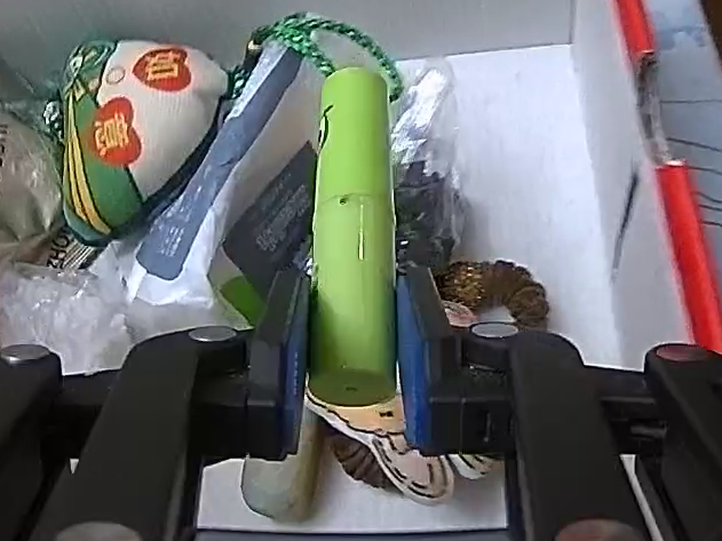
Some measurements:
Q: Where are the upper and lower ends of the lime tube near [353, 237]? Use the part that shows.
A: [351, 68] and [355, 405]
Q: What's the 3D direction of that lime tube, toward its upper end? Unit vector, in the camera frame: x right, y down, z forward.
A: (-0.01, -0.78, 0.63)
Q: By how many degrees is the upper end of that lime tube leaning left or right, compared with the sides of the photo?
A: 1 deg left
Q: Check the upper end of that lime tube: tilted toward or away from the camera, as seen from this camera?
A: away from the camera
